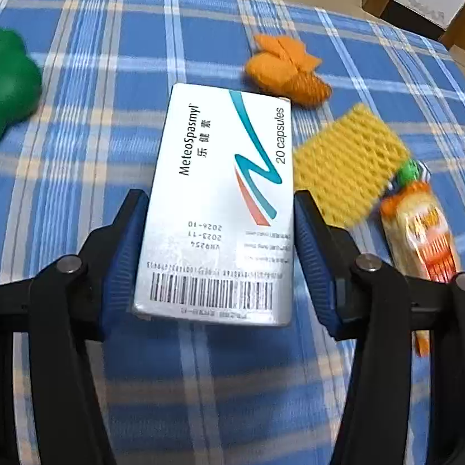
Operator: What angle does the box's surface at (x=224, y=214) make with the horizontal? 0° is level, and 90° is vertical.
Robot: 6°
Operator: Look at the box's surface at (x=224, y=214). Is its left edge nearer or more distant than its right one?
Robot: Nearer
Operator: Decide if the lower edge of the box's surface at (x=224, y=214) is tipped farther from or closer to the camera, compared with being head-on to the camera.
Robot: Closer
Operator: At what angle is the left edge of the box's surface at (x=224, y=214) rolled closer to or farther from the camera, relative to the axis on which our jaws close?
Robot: 7° closer
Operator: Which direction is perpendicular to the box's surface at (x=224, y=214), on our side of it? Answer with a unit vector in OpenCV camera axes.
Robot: (0.16, -0.27, -0.95)
